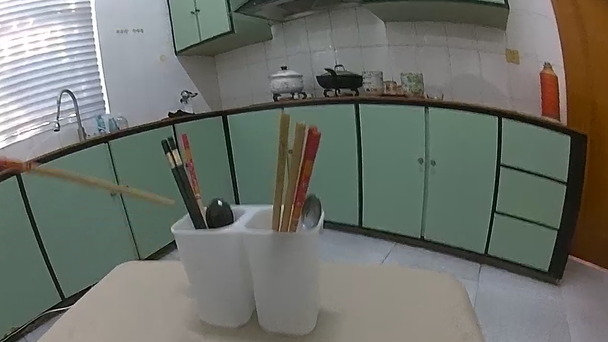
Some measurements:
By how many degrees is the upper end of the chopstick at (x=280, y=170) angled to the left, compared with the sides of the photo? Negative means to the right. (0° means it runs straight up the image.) -5
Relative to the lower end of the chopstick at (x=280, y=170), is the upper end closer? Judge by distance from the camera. Yep
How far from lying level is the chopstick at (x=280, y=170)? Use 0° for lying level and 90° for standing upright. 67 degrees
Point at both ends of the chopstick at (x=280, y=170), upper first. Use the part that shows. (x=285, y=110) and (x=275, y=231)
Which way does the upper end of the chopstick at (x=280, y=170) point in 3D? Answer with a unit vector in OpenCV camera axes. (0.13, -0.85, -0.51)
